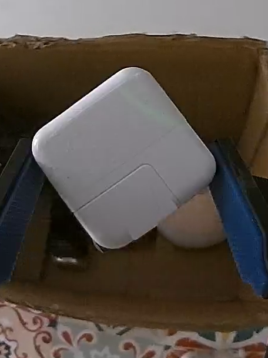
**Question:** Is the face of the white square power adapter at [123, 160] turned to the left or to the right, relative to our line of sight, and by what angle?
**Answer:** Left by 5 deg

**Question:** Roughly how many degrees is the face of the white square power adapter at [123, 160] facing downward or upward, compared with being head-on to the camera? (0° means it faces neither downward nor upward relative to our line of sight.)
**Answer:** Up by 3 deg

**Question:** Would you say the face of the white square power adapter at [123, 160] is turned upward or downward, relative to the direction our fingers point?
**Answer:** Up

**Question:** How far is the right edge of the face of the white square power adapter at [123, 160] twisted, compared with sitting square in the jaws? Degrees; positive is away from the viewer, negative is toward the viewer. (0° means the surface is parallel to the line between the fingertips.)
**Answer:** -5

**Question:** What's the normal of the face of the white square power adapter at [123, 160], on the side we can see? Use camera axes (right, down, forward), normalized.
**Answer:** [-0.06, 0.00, -1.00]

